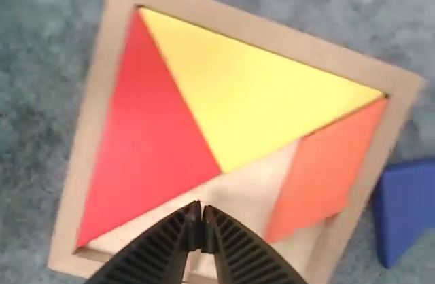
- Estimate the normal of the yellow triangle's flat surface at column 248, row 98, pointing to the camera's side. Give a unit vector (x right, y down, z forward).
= (0.06, 0.17, -0.98)
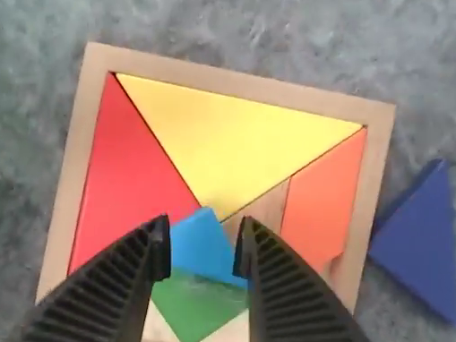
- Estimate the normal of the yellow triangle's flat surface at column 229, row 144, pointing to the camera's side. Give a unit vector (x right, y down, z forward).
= (0.08, 0.03, -1.00)
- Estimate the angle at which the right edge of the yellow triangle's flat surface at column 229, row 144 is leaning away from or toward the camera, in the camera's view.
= Away by 5 deg
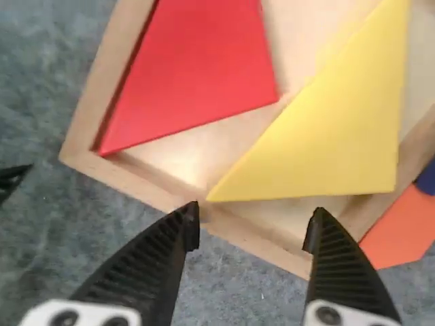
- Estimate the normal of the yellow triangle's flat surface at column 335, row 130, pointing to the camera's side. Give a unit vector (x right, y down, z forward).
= (-0.03, 0.34, -0.94)
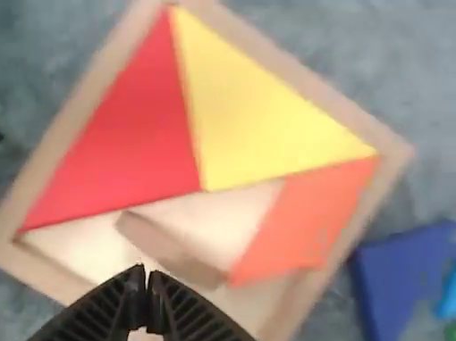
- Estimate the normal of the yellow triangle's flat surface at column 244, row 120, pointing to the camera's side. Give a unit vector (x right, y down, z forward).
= (0.24, -0.04, -0.97)
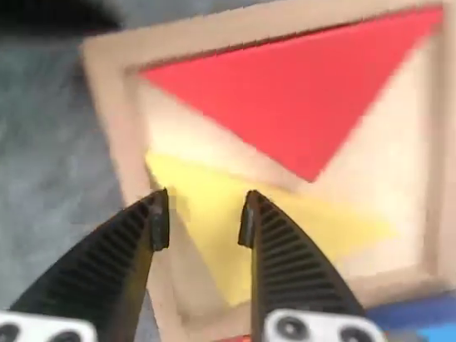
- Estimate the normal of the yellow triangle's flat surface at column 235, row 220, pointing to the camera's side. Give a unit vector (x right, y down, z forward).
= (0.18, 0.41, -0.90)
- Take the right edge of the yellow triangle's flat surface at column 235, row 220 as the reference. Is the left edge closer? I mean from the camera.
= Yes
